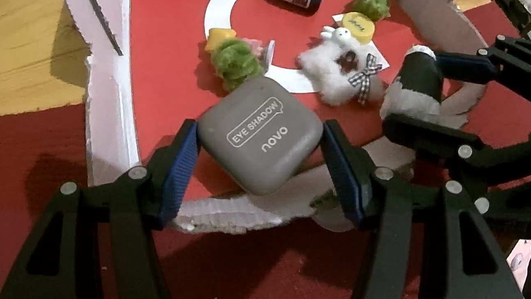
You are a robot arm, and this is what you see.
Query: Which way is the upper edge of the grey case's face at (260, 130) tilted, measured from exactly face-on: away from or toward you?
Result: away from me
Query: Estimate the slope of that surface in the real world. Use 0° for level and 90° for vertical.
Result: 5 deg
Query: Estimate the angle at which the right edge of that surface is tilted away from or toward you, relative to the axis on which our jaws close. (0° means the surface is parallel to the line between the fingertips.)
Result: away from me by 1 deg
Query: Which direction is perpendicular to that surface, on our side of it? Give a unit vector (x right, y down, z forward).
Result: [0.04, -0.26, -0.96]
